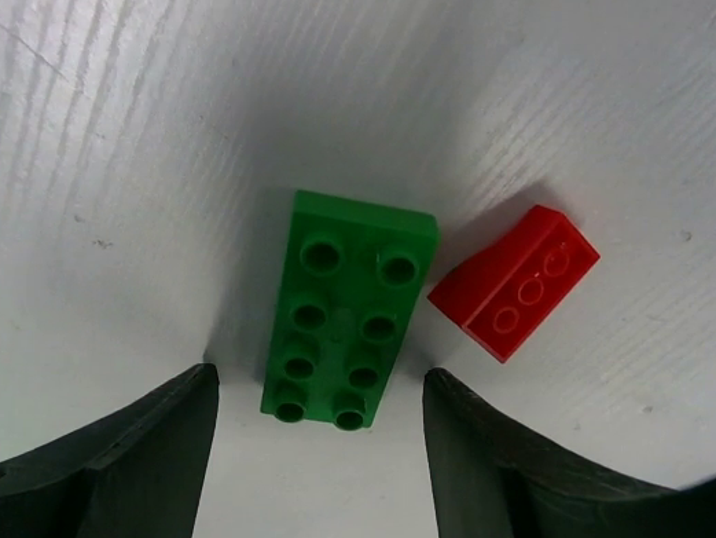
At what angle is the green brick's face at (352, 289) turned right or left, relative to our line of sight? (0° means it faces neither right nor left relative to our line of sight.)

Right by 1 degree.

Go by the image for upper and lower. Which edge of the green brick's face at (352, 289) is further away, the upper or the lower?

Lower.

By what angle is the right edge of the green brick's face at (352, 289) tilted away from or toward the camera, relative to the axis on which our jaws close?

0 degrees.

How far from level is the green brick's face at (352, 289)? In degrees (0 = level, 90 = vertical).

0 degrees.

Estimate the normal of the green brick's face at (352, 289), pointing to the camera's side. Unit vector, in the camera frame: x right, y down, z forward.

(0.03, 0.55, -0.83)

